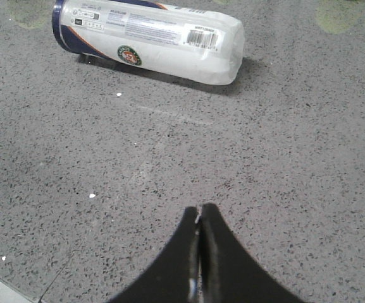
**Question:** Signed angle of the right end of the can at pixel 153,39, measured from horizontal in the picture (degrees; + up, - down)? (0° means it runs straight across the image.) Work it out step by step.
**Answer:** Ends: right 243,54; left 52,23
Result: -9

